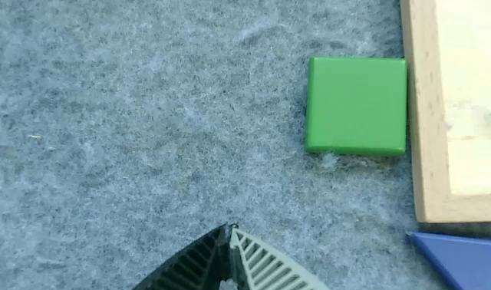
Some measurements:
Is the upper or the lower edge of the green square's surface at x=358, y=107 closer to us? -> lower
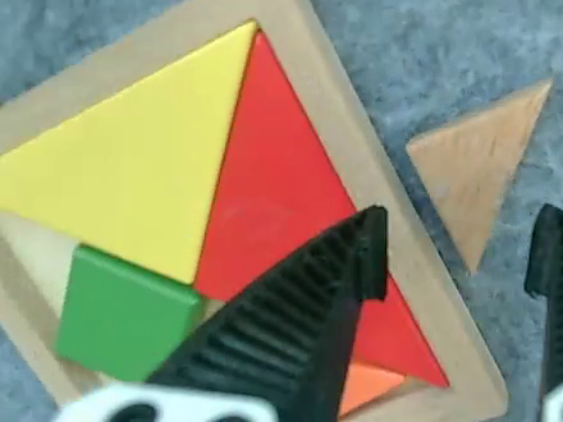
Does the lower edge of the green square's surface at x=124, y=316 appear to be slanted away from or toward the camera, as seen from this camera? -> away
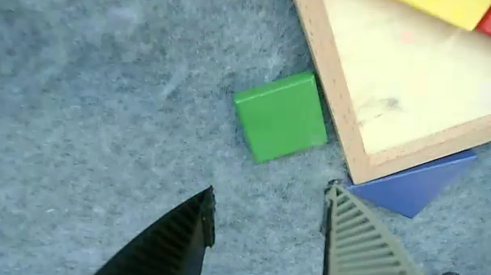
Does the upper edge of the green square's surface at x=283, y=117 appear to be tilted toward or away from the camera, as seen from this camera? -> toward
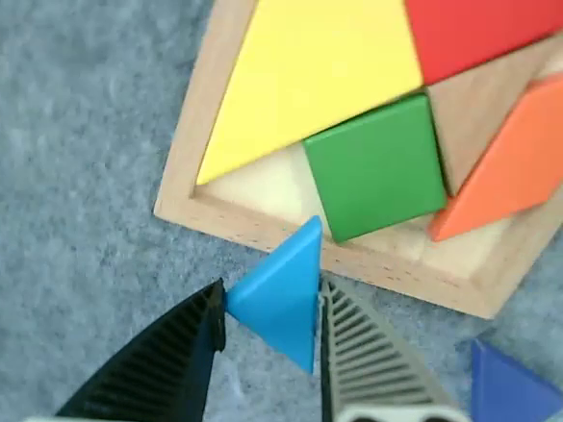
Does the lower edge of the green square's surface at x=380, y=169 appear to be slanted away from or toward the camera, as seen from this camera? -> away
